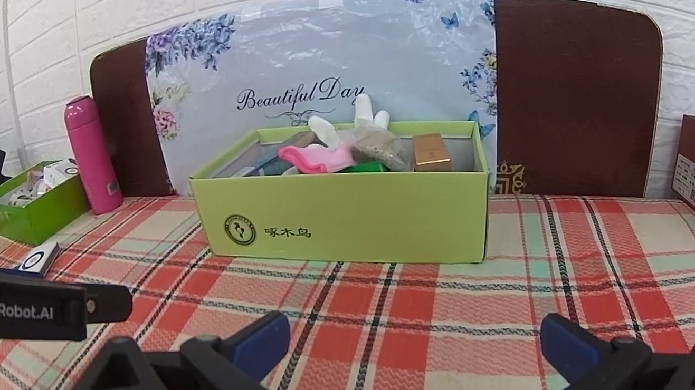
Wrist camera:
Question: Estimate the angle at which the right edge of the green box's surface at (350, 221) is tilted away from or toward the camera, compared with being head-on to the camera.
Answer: 15° toward

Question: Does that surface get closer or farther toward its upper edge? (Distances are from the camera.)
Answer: closer

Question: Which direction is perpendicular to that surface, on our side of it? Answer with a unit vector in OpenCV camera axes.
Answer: x=-0.23, y=0.46, z=-0.86

